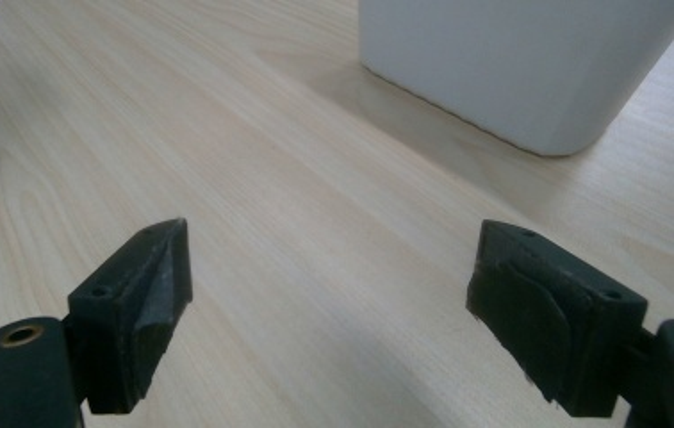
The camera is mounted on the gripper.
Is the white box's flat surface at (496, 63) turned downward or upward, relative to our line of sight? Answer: Downward
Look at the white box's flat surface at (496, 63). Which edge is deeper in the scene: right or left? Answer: The left edge
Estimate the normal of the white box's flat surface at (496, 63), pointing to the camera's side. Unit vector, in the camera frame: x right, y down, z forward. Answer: x=-0.71, y=0.60, z=-0.38
